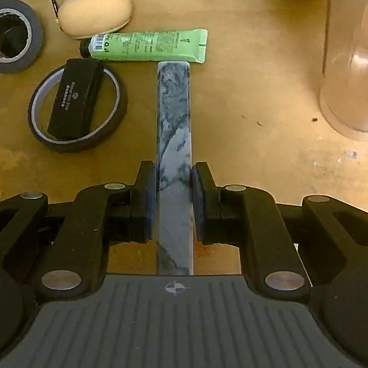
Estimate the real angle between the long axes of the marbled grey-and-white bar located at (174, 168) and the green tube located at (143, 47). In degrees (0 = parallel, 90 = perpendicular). 87°
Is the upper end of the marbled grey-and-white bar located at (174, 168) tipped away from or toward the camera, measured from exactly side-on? away
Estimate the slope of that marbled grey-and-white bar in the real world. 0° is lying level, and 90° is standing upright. 1°
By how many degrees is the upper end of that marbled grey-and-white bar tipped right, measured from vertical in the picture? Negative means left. 0
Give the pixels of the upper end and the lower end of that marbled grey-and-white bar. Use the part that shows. (175, 61) and (173, 275)
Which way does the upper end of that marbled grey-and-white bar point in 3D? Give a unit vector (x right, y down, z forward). (0.00, -0.94, 0.34)
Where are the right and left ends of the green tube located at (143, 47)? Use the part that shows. (207, 45) and (80, 49)
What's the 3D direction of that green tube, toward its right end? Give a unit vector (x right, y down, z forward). (1.00, 0.02, -0.09)
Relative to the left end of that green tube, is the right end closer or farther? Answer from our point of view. closer
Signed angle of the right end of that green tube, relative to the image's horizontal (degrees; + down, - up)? -1
